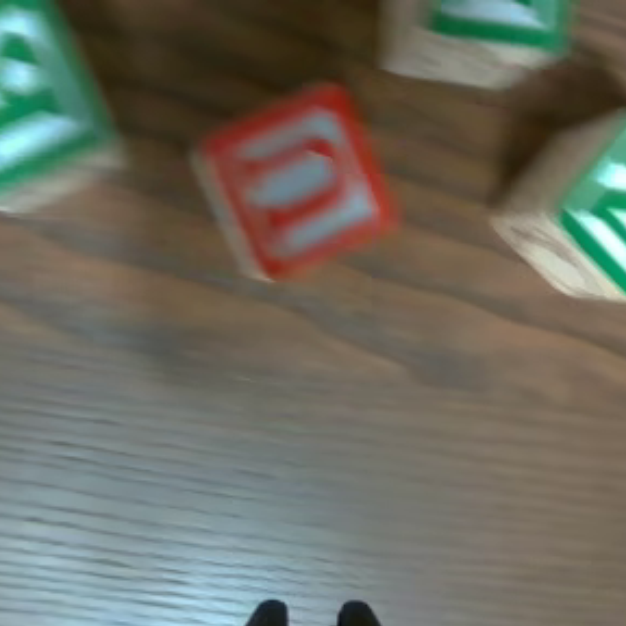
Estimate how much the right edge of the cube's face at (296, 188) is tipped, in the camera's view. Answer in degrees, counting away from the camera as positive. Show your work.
Normal (right, down, forward): [0.16, 0.07, -0.98]
Result: 8
